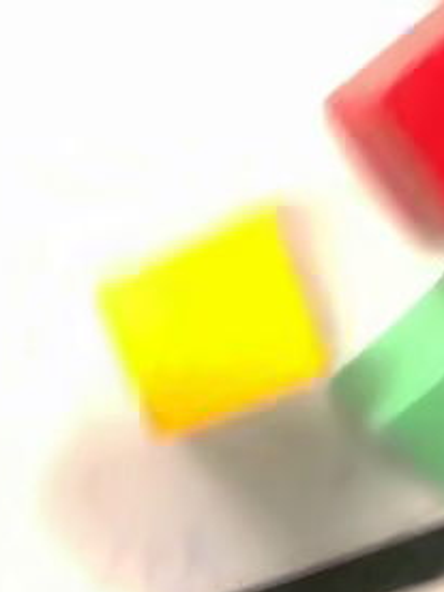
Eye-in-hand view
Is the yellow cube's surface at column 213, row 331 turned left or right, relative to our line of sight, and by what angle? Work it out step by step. Normal (right, down, forward): x=0.22, y=-0.05, z=-0.97
Result: Right by 12°
